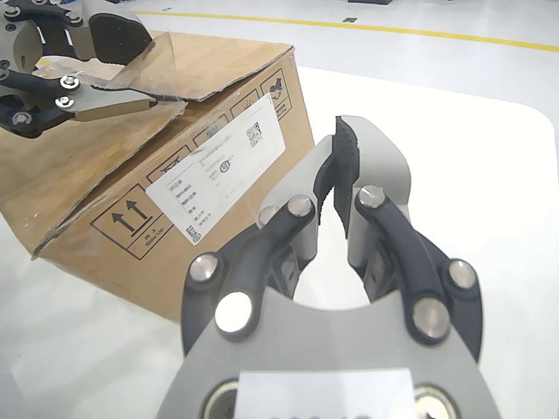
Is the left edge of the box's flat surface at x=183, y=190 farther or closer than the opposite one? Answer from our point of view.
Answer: closer
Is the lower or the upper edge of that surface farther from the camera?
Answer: lower
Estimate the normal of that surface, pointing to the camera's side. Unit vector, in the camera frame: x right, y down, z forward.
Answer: (0.76, 0.36, -0.54)
